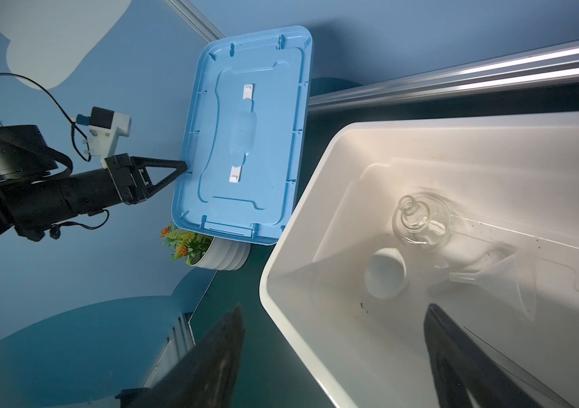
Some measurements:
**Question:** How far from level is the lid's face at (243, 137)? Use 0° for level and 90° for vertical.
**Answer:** 29°

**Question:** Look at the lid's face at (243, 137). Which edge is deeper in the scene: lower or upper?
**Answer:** Upper

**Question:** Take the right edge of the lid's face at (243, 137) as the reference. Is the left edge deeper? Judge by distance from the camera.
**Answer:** Yep

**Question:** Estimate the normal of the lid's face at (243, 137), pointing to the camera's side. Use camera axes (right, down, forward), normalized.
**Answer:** [-0.51, -0.09, -0.85]

